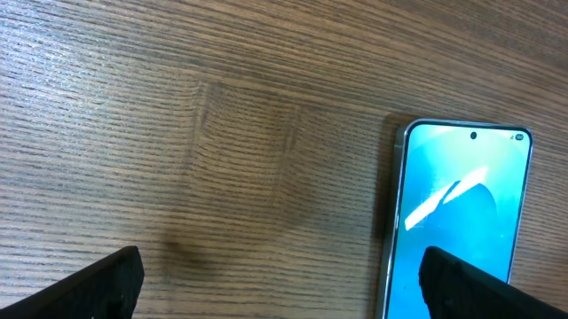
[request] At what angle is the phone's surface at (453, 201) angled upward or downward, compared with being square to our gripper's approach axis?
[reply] 19° upward
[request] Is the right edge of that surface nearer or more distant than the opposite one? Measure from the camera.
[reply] more distant
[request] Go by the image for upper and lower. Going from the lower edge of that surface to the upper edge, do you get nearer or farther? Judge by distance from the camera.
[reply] nearer
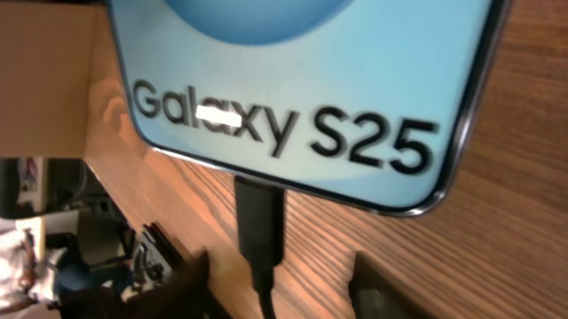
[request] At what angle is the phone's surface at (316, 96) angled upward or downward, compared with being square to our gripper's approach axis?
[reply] 0°
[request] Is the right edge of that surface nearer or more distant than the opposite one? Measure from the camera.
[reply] nearer
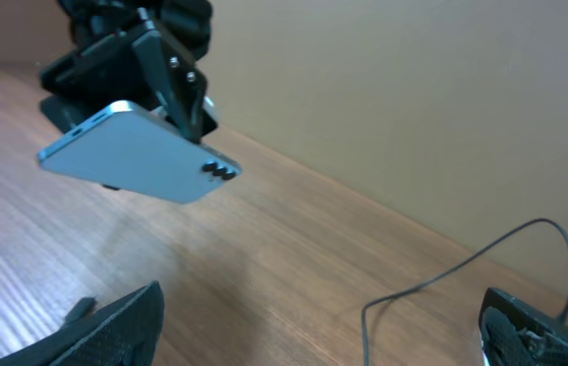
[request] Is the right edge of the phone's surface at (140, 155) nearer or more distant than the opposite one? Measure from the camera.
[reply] more distant
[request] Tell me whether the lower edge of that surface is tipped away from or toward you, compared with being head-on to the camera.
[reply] away from me
